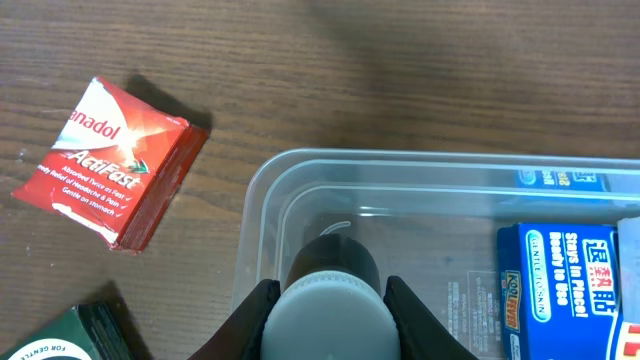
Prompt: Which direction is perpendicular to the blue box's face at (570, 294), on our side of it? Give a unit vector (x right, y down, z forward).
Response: [-0.06, -0.25, -0.97]

